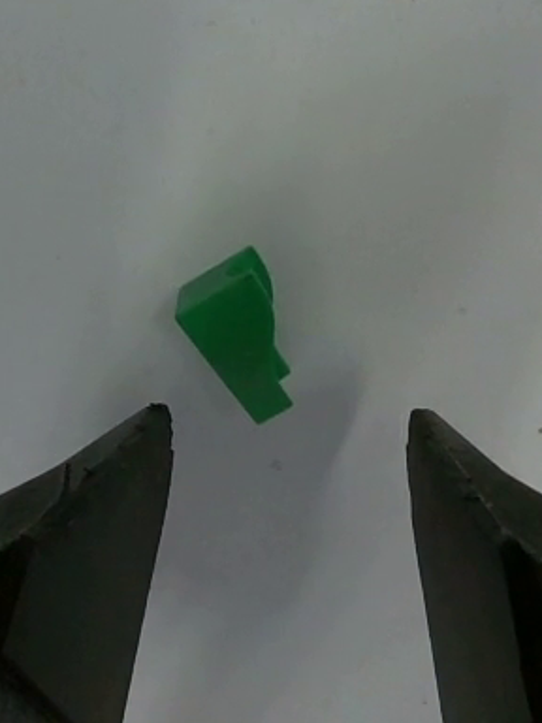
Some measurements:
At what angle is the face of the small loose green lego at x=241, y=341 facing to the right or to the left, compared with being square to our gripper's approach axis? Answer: To the right by 8°
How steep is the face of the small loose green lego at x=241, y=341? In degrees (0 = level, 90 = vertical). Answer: 3°
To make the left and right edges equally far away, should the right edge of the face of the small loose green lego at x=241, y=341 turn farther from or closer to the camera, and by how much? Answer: Turn it closer to the camera by 2°
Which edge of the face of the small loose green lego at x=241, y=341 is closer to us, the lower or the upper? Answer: The upper edge
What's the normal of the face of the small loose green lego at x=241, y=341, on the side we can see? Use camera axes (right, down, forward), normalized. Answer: [0.07, 0.47, -0.88]
